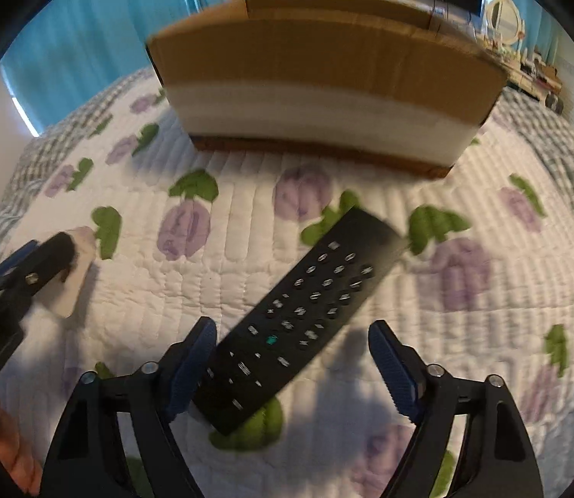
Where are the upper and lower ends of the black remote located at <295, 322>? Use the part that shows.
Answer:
<382, 218> and <202, 417>
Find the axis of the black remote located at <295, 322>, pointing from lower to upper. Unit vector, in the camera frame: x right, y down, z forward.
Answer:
[0.67, -0.72, 0.19]
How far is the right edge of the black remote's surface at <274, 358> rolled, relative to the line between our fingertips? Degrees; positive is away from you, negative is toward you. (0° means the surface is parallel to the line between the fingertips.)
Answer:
-10
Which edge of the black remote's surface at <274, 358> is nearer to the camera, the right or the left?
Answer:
the right edge
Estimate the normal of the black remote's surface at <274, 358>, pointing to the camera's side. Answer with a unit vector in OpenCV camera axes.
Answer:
[-0.20, -0.41, -0.89]
